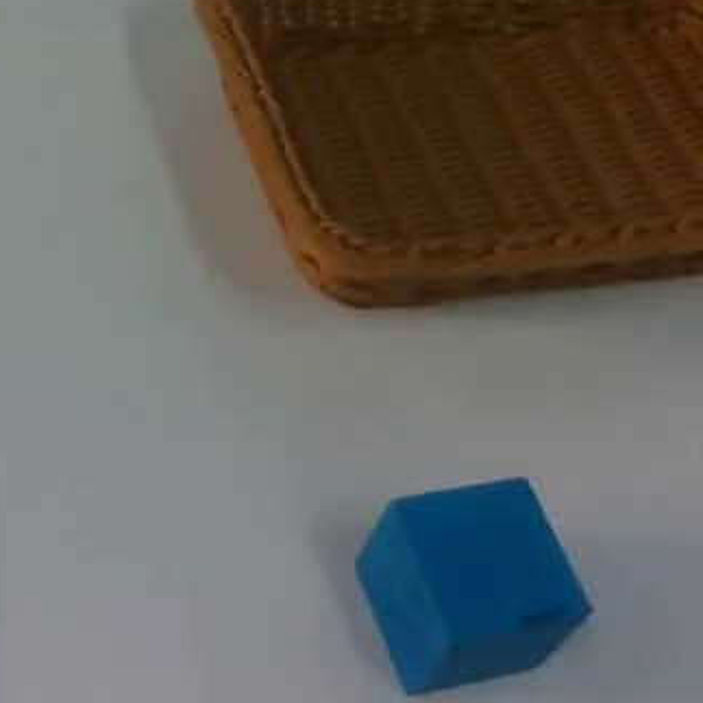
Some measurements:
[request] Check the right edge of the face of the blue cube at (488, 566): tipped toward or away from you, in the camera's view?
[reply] away
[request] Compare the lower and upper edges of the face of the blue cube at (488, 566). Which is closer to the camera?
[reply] lower
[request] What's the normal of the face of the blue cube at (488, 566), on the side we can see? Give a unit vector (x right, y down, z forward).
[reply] [0.26, -0.56, -0.79]
